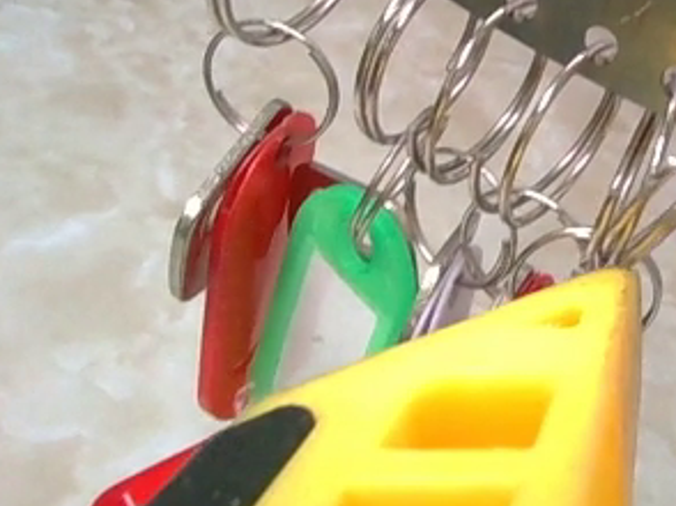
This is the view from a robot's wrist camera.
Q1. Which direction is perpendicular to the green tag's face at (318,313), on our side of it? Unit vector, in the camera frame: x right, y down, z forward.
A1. x=-0.71, y=0.37, z=-0.60

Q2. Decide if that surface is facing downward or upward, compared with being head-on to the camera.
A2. Downward

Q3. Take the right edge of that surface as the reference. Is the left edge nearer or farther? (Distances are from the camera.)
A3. Farther

